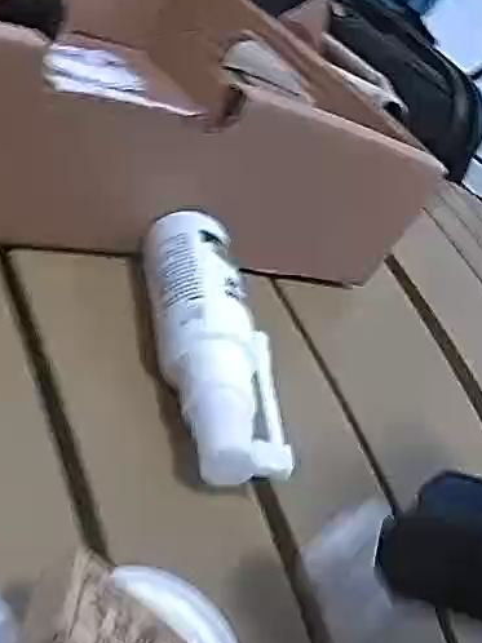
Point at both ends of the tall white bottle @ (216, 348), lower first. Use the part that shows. (248, 486) and (176, 213)
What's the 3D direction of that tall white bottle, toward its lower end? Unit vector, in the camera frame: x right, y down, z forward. x=0.22, y=0.76, z=-0.61
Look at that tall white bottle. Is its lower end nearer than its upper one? yep
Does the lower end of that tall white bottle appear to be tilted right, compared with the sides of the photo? yep
